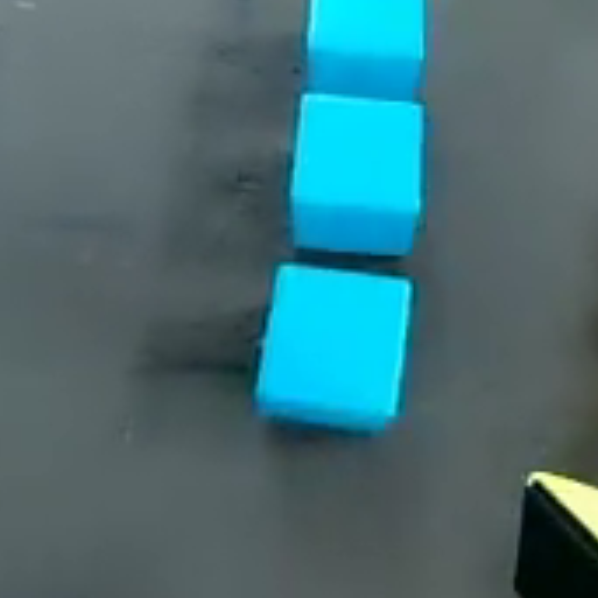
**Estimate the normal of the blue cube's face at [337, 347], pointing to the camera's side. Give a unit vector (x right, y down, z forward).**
x=-0.03, y=-0.30, z=-0.95

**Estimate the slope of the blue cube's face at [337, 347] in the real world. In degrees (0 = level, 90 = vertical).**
0 degrees

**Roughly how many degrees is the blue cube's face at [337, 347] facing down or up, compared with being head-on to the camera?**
up by 14 degrees

